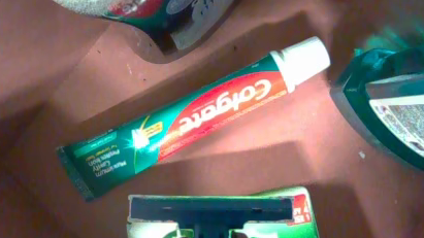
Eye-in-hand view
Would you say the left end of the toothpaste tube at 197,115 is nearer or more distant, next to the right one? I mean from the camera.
More distant.
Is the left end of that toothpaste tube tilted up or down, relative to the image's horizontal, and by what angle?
Down by 27°.
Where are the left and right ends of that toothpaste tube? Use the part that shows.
70,180 and 325,49
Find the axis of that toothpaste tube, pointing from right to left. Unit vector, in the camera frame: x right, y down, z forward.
x=-0.88, y=0.44, z=0.16
